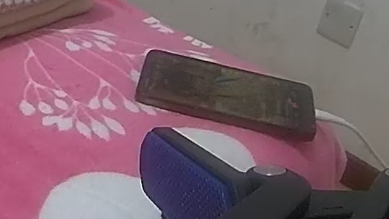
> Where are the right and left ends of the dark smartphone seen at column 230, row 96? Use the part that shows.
column 319, row 116 and column 140, row 75
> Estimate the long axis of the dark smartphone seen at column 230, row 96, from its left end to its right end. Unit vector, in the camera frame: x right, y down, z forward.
x=0.97, y=0.24, z=0.05
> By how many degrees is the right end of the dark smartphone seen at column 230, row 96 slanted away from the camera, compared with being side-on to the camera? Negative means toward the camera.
6
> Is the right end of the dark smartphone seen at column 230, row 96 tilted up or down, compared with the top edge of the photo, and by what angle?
Down by 13 deg
